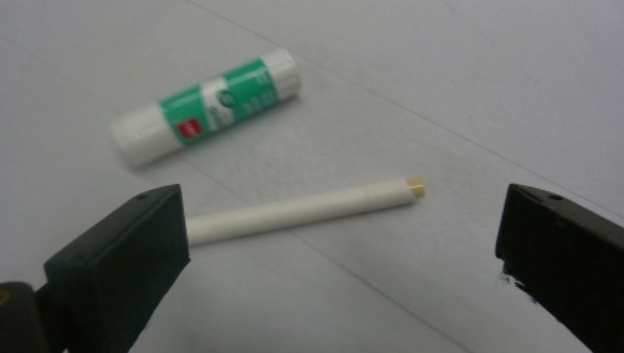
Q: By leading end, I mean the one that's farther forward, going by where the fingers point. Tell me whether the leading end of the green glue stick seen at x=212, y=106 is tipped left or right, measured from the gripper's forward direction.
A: right
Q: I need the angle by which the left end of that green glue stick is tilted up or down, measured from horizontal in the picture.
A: down by 25 degrees
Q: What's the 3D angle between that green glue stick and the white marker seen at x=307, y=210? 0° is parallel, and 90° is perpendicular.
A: 17 degrees
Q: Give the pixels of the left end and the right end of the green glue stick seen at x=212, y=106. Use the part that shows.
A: x=120, y=148 and x=296, y=68
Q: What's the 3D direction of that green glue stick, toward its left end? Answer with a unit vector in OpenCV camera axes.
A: x=-0.89, y=0.45, z=-0.13
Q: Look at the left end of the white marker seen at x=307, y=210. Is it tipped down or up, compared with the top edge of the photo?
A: down
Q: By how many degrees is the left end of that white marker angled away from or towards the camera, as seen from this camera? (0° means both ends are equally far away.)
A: away by 2 degrees
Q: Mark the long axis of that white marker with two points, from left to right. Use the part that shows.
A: x=187, y=233 and x=425, y=188
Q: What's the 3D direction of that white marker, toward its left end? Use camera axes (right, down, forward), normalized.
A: x=-0.98, y=0.19, z=0.00
